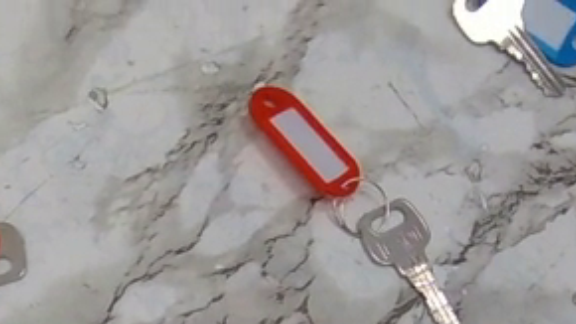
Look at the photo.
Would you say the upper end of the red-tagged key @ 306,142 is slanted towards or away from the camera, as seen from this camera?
away

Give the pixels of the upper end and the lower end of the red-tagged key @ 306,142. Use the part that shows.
256,90 and 354,191

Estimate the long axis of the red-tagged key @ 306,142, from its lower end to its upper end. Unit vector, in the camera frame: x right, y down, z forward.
(-0.70, -0.68, 0.21)

